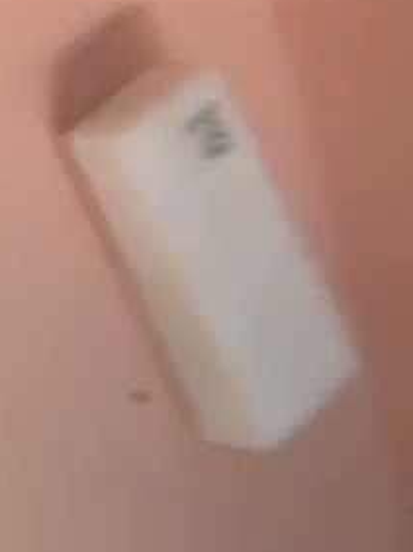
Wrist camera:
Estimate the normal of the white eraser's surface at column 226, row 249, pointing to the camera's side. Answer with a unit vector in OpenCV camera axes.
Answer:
(0.87, -0.01, -0.49)
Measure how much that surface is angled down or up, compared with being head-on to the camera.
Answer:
3° up
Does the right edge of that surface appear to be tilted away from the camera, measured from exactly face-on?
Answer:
yes
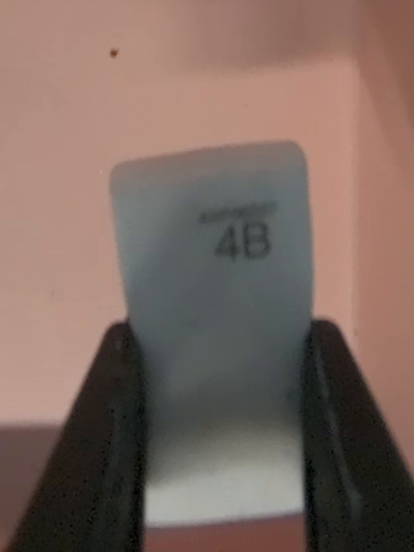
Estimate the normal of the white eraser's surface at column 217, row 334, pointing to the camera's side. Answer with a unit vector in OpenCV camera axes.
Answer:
(0.08, 0.38, -0.92)
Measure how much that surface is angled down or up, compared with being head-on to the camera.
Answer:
26° down
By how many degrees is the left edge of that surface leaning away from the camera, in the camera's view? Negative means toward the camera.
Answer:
-6
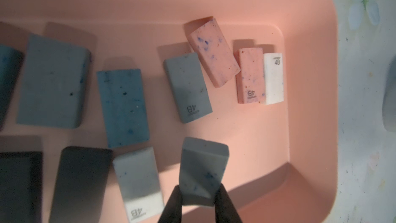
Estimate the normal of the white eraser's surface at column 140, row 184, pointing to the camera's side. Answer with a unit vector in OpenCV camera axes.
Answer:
(0.35, 0.10, -0.93)
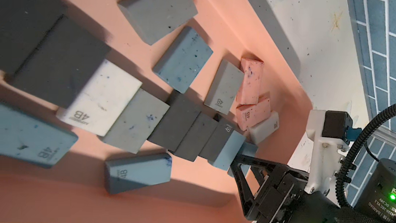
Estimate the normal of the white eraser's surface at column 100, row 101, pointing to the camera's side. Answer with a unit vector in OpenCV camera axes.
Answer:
(0.53, 0.34, -0.78)
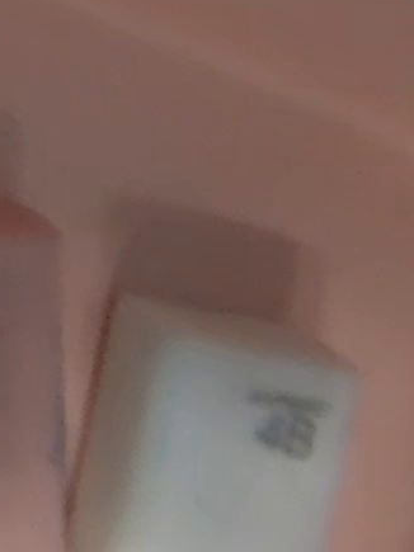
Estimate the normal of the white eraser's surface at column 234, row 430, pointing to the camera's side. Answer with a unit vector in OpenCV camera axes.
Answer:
(0.51, 0.33, -0.80)
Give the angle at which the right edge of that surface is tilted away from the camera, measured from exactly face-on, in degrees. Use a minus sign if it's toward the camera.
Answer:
33
